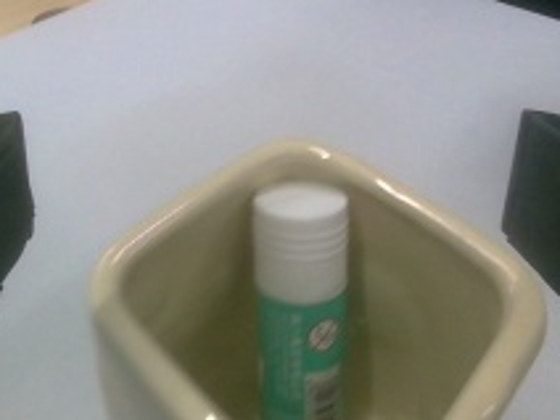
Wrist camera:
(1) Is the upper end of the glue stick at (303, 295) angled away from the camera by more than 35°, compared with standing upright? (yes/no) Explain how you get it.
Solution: Ends: upper (300, 183); lower (306, 419)
Axis, lower to upper (right, down, forward): [-0.02, -0.93, -0.36]
Up: [0.11, -0.66, -0.74]
Result: No.
